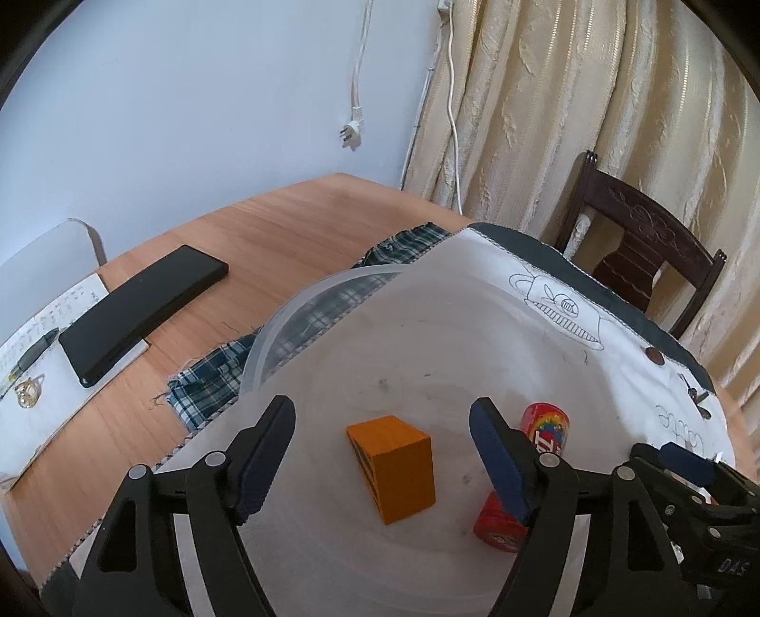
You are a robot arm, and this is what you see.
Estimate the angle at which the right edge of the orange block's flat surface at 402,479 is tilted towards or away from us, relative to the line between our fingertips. Away by 22°
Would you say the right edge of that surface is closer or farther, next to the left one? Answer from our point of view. Farther
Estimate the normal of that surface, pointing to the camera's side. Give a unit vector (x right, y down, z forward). [0.39, -0.09, -0.92]
